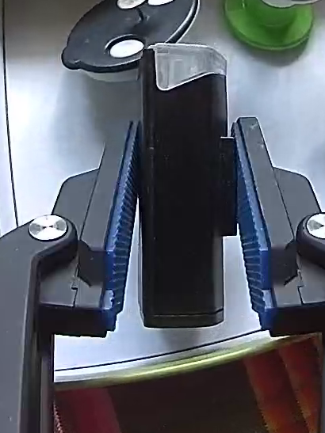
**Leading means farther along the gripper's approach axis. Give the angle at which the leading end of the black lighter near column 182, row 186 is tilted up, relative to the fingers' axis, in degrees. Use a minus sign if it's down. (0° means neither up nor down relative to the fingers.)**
48

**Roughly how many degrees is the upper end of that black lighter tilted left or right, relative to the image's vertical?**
1 deg right

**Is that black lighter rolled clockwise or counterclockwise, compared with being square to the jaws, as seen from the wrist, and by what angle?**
1 deg clockwise

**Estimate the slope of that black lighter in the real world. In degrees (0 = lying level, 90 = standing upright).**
12 deg

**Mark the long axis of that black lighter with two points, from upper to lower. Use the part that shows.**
column 184, row 43 and column 180, row 328

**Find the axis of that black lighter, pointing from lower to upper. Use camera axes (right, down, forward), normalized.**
(0.02, -1.00, 0.03)

